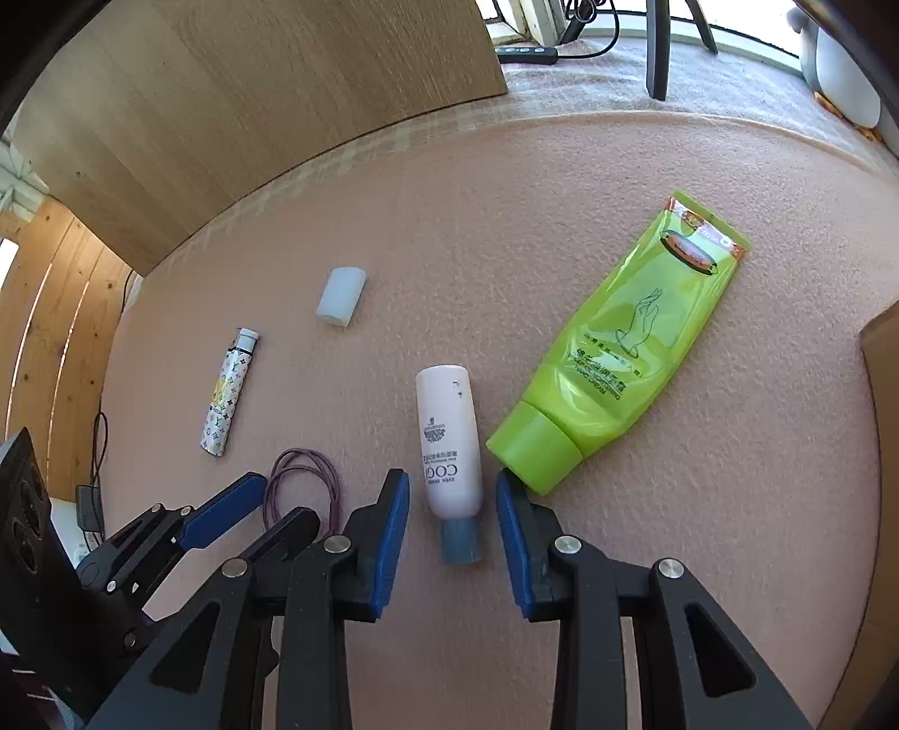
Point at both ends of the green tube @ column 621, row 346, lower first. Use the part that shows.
column 511, row 473 and column 714, row 211
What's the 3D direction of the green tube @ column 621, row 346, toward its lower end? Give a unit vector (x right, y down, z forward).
[-0.70, 0.70, -0.14]
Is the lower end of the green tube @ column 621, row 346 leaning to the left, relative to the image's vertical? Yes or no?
yes
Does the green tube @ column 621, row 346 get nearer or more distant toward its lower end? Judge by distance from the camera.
nearer
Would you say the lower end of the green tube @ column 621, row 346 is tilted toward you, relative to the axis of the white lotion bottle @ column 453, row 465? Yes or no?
yes
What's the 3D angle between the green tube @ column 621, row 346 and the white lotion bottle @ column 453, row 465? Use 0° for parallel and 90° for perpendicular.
50 deg
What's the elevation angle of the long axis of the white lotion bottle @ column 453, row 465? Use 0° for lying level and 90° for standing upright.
7 deg
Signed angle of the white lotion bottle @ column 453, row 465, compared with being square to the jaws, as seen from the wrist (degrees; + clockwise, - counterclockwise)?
-6
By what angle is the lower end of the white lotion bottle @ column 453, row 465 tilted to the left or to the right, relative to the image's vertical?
6 deg right
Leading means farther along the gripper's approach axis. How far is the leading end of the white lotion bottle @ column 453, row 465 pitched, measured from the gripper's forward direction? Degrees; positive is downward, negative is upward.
-66
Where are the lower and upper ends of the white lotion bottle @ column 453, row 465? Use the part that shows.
column 463, row 565 and column 443, row 364
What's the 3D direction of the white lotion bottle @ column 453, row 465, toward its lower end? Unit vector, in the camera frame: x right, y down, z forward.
[0.10, 0.97, -0.24]
